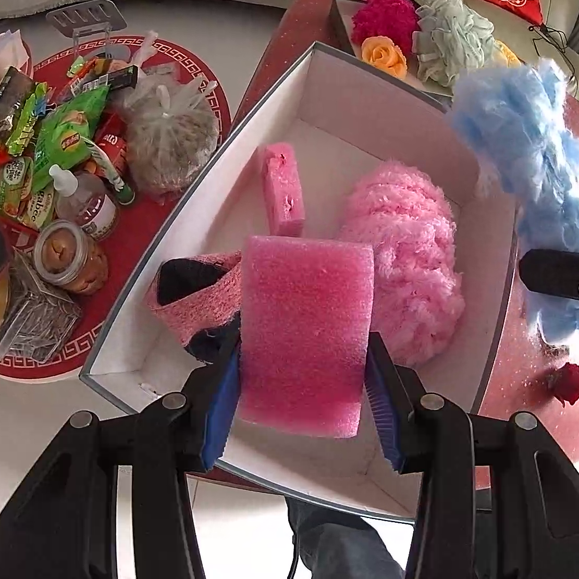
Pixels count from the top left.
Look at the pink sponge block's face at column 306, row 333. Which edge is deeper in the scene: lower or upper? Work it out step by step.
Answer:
Normal (right, down, forward): x=-0.14, y=0.18, z=-0.97
Result: lower
